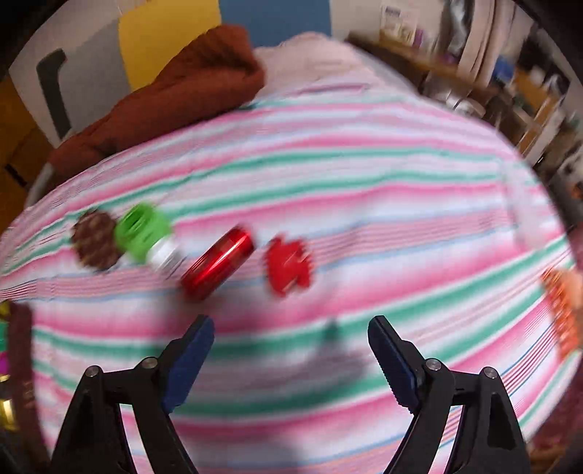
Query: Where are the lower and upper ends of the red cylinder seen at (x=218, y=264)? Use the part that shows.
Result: (x=188, y=296) and (x=248, y=232)
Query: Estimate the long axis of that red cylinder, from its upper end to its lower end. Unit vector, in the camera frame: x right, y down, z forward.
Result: [-0.64, 0.69, -0.35]
